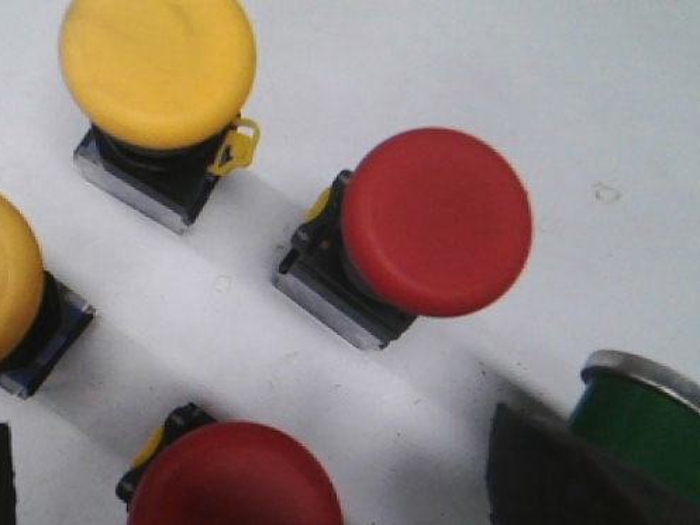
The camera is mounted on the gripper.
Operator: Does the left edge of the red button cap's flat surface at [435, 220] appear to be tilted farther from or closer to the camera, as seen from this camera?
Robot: closer to the camera
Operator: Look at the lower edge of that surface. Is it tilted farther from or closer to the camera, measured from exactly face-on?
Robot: closer to the camera
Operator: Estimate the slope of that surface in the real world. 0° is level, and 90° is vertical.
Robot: 1 degree
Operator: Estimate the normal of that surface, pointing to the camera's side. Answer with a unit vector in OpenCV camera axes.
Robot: x=0.26, y=-0.20, z=-0.94
